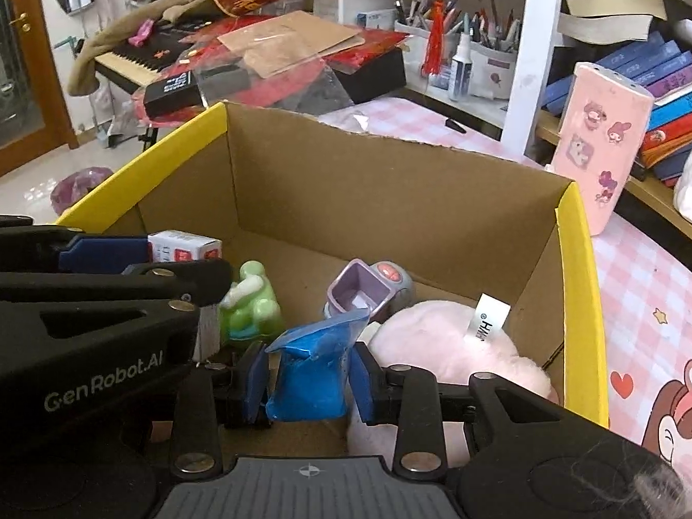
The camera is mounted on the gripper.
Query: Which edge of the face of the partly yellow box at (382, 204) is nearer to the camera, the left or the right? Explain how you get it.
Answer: Normal (right, down, forward): (-0.35, 0.62, -0.70)
Result: right
